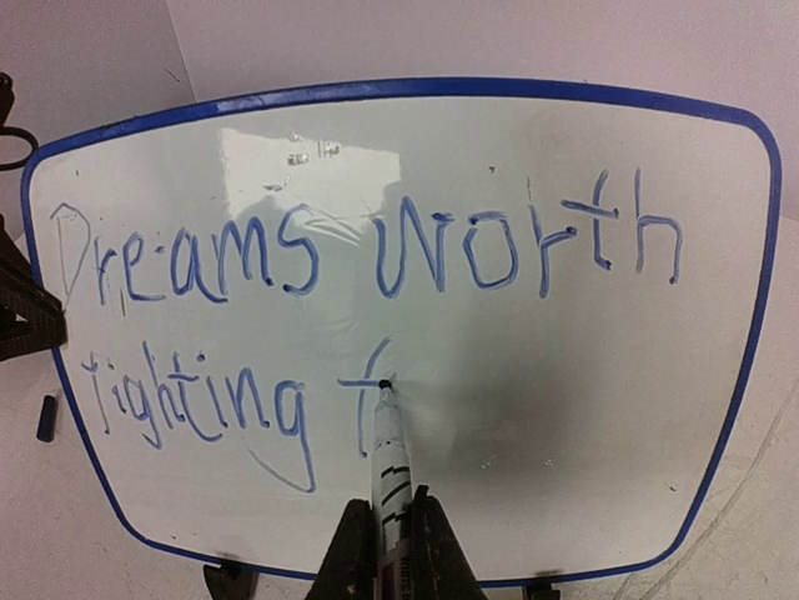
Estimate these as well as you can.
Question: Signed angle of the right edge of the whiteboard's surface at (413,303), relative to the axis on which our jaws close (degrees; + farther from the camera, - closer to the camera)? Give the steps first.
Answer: Normal (right, down, forward): [-0.08, 0.30, -0.95]
Line between the fingertips: [1.00, -0.01, 0.02]
Result: -6

